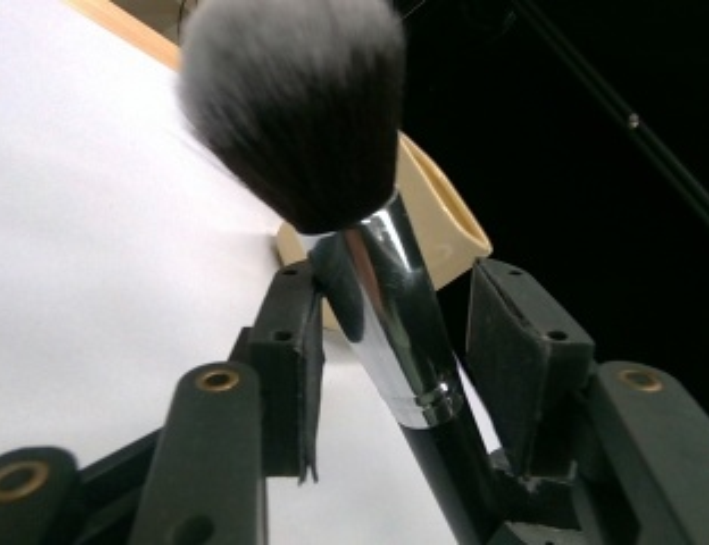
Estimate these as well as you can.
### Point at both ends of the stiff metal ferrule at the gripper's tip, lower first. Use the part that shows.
[437, 424] and [346, 212]

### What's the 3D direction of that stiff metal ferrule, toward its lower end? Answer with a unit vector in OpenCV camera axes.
[0.38, 0.86, 0.33]

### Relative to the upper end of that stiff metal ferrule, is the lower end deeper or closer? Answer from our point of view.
deeper

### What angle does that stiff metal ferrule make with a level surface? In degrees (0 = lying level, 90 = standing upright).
18°

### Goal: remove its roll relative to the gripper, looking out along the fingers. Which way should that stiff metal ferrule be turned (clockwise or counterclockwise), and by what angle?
turn it clockwise by 23°

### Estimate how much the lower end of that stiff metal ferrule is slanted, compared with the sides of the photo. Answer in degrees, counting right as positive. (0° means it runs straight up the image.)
23

